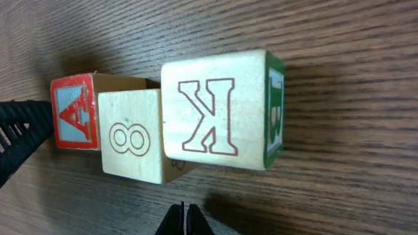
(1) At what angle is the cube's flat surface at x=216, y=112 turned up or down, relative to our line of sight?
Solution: down by 3 deg
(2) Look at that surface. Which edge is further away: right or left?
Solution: left
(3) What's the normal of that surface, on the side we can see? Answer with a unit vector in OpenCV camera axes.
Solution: [-0.43, 0.07, -0.90]
